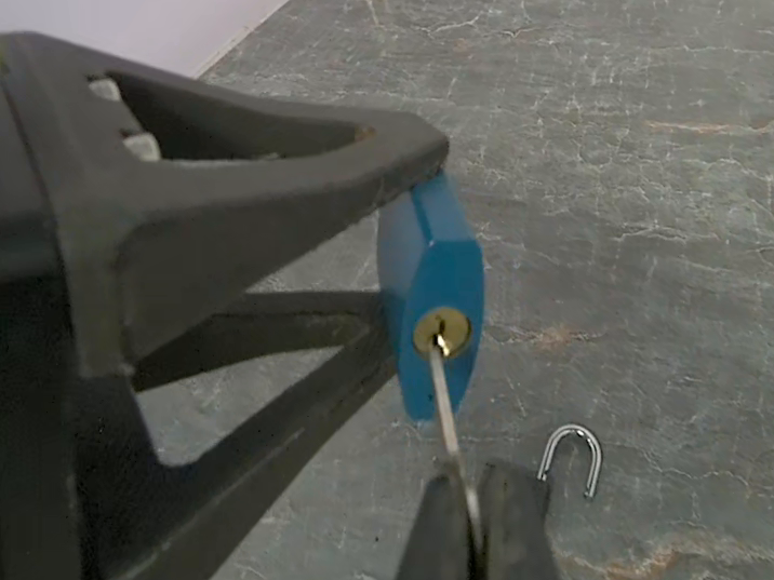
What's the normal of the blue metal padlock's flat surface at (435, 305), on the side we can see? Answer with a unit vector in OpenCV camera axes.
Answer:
[0.11, 0.51, -0.86]
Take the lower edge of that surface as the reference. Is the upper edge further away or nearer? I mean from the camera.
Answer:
nearer
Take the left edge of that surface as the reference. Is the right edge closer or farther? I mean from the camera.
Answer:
farther
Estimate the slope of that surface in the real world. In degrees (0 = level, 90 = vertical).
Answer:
72°
